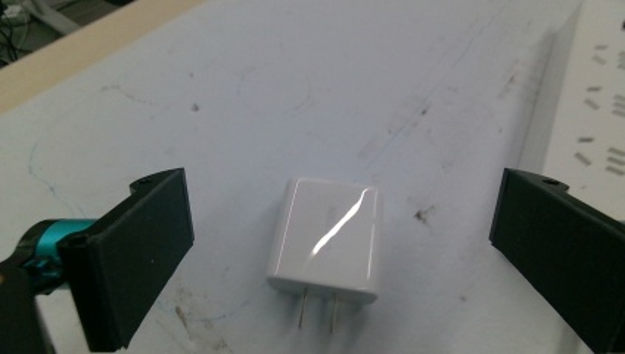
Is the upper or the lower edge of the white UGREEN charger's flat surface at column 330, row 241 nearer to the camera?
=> the lower edge
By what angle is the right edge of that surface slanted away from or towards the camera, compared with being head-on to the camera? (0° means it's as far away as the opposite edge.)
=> away from the camera by 3°
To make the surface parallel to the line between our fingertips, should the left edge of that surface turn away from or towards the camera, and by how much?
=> 0°
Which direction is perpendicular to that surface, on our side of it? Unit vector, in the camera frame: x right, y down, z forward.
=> x=0.00, y=-0.51, z=-0.86
